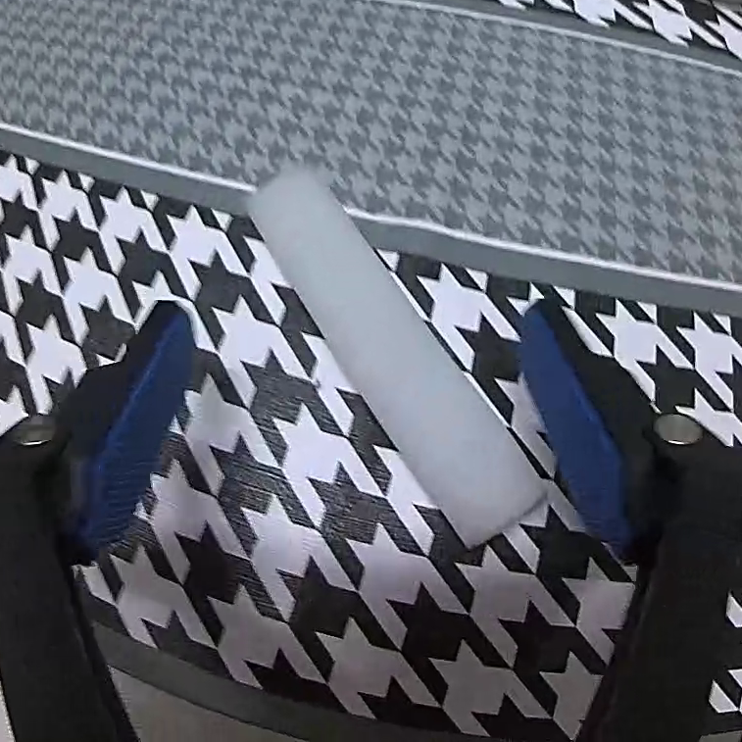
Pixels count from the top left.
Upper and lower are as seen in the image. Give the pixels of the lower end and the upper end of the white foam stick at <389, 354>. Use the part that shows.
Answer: <509, 526> and <273, 177>
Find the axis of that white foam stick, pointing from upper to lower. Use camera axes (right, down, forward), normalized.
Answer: [0.51, 0.80, -0.31]
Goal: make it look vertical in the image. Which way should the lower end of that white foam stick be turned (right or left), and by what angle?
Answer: Turn it 34 degrees left
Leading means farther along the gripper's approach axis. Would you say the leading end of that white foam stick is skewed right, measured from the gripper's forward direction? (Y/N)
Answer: N
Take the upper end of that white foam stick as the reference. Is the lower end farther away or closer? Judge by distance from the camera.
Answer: Closer
